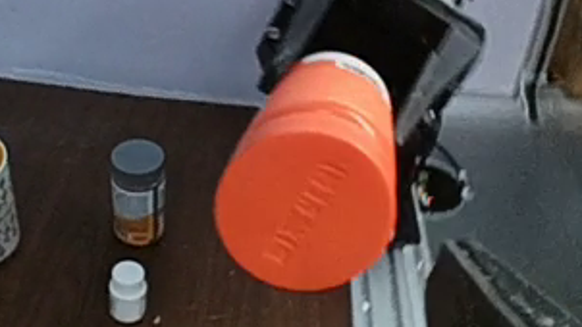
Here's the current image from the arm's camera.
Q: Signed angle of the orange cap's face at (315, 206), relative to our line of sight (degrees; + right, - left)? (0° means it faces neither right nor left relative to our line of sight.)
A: -3
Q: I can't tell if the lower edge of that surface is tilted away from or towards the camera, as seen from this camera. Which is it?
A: away from the camera
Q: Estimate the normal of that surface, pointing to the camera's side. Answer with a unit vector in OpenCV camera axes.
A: (-0.08, 0.40, -0.91)
